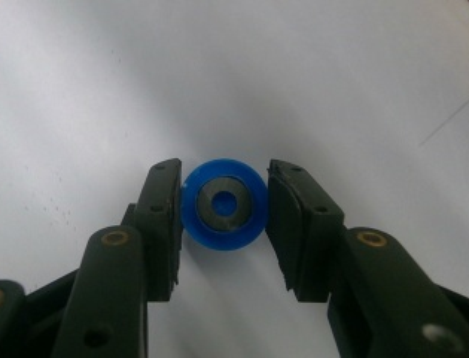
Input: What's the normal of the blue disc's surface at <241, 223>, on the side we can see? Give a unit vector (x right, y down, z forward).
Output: [0.16, 0.00, -0.99]
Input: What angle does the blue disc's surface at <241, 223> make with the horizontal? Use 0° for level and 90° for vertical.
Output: 8 degrees
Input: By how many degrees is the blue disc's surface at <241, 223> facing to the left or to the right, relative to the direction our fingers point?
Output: 3 degrees right
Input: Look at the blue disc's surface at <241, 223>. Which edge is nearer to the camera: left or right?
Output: left
